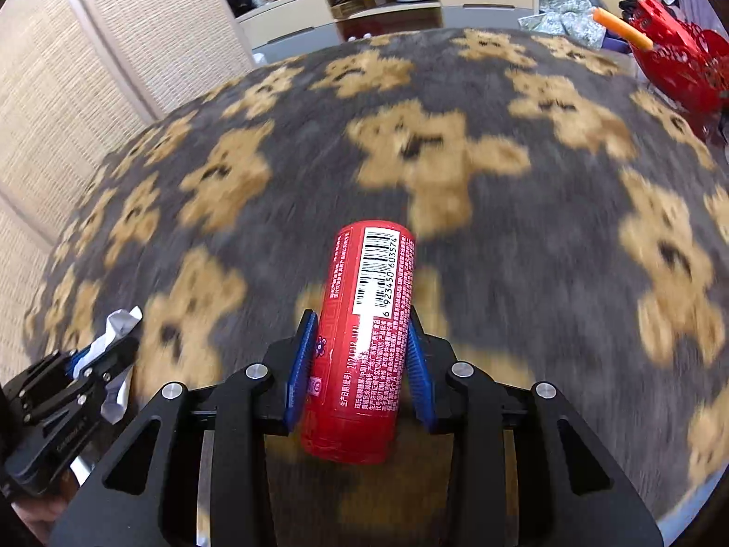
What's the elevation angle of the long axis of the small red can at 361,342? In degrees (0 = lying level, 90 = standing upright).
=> 5°
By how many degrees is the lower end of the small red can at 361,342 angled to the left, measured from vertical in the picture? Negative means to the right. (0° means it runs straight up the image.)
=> 10
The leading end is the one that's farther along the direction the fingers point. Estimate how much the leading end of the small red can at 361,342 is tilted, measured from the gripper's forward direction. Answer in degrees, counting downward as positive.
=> -50
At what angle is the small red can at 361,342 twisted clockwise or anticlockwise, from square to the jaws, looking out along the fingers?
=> 12° clockwise
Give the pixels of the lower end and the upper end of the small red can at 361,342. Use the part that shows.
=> 340,462 and 380,220
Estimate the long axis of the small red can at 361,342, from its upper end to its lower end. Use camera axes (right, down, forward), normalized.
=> [-0.15, 0.93, -0.34]
